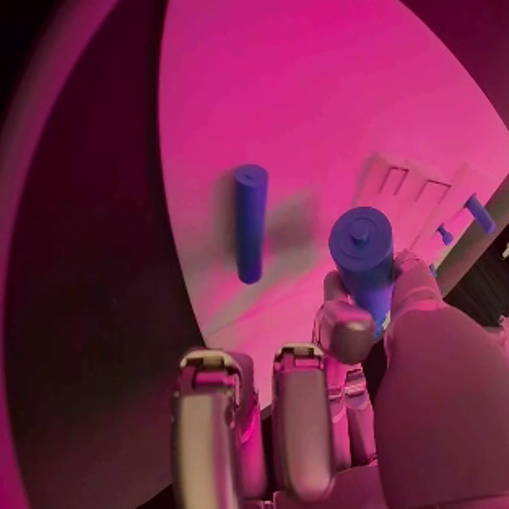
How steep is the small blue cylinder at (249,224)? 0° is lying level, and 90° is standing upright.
2°

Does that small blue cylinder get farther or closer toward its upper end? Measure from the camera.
closer

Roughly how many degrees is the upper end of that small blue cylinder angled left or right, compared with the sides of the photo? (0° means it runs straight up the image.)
1° right

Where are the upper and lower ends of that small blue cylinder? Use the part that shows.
(252,165) and (250,283)

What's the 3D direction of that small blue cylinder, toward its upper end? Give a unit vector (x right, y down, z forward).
(0.00, -0.74, -0.67)

